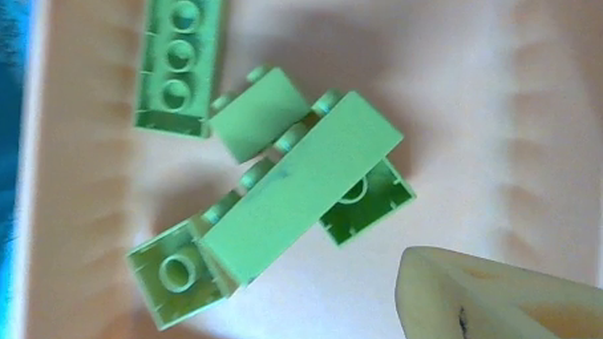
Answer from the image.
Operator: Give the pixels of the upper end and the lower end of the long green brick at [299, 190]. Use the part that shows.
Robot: [376, 110] and [223, 269]
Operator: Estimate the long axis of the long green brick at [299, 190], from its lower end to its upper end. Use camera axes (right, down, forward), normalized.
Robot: [0.68, -0.72, -0.15]
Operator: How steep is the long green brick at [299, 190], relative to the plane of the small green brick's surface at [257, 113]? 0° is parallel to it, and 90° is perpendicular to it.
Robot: 1 degree
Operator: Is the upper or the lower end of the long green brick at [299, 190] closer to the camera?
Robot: upper
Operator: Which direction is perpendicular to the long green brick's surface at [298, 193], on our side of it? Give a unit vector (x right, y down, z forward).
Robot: [-0.09, 0.13, -0.99]
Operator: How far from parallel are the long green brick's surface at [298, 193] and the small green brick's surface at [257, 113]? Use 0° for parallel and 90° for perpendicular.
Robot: 3 degrees
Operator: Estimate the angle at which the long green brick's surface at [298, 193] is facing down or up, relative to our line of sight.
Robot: down by 10 degrees
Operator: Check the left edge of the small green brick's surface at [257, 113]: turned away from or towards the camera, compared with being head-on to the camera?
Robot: away
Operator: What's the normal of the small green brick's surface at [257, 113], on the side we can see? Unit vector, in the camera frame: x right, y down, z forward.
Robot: [-0.12, 0.11, -0.99]
